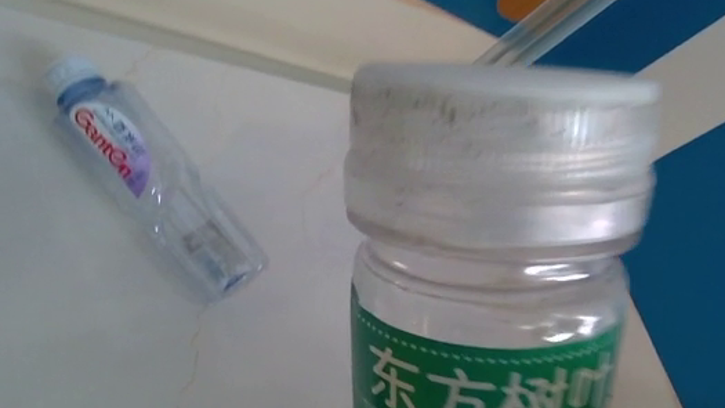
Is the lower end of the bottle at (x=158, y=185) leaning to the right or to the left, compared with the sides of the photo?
To the right.

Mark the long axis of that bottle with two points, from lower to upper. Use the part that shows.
(x=240, y=287) and (x=59, y=61)

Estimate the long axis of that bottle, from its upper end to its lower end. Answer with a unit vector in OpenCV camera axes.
x=0.57, y=0.82, z=0.04

